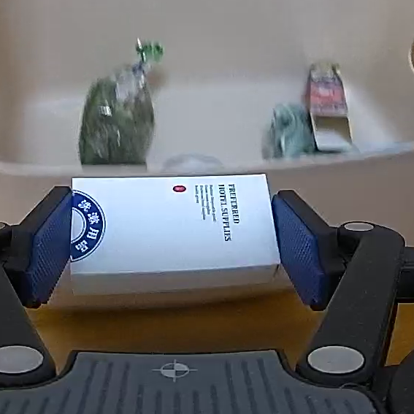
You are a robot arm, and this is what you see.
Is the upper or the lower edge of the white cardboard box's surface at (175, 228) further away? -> The upper edge
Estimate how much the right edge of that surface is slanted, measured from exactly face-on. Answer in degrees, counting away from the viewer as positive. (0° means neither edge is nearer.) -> 2
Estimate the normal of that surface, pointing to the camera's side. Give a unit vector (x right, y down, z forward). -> (0.07, -0.44, -0.90)
